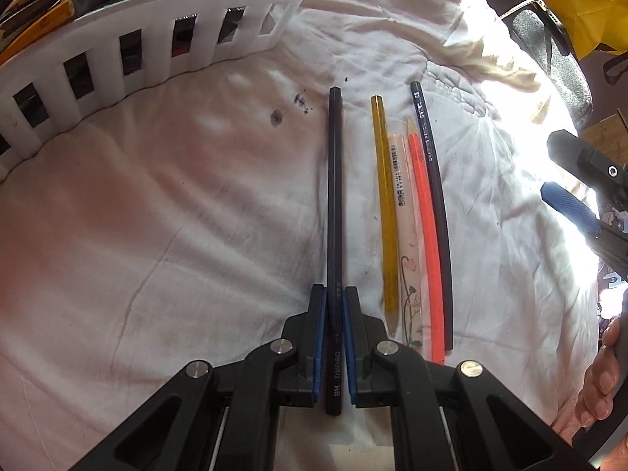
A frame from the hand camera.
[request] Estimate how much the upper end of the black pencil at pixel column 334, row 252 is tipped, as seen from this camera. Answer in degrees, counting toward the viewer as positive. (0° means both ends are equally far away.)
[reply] -18
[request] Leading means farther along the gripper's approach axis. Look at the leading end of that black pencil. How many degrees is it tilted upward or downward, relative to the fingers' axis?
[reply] upward by 56°
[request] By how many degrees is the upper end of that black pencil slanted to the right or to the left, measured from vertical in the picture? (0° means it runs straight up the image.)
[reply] 0°
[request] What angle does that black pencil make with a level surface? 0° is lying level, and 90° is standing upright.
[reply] 0°
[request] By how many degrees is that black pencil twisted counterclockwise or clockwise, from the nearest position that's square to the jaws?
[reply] 0°
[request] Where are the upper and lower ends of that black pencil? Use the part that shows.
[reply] column 334, row 87 and column 333, row 415
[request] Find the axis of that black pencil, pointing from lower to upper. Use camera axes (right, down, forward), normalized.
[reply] x=0.02, y=-0.96, z=0.27
